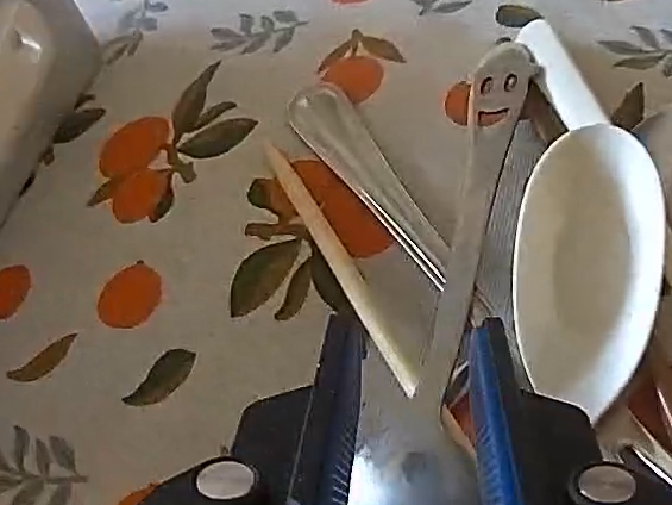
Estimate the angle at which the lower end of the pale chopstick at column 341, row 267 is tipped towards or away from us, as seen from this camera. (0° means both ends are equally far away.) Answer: Towards us by 37 deg
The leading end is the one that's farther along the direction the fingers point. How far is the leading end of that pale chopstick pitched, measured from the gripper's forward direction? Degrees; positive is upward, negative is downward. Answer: 29
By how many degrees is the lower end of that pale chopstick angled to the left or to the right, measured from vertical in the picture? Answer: To the right by 31 deg
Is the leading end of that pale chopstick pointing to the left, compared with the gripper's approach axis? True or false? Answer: True
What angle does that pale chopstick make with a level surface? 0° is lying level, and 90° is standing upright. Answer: 1 deg
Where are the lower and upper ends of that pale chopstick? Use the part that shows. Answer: column 417, row 390 and column 268, row 142
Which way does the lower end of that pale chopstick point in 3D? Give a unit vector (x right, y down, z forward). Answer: (0.41, 0.69, -0.60)
